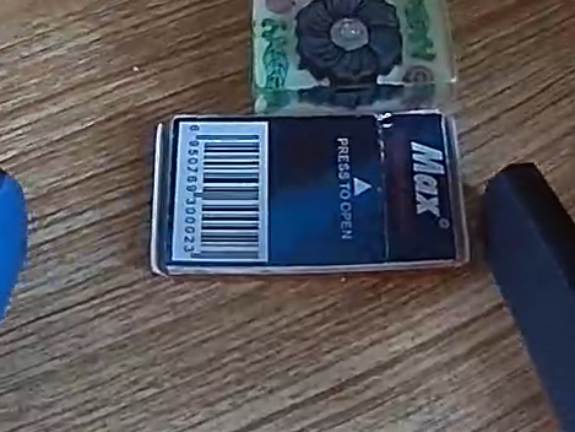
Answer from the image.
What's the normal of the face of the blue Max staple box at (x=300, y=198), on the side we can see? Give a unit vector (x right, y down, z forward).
[0.02, -0.23, -0.97]

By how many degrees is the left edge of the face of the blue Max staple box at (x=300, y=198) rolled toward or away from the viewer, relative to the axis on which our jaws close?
away by 2°

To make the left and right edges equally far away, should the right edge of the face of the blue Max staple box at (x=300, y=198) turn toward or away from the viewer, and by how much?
turn it toward the viewer by 2°

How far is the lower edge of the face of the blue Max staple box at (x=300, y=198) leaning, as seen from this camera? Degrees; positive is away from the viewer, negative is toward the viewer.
-14

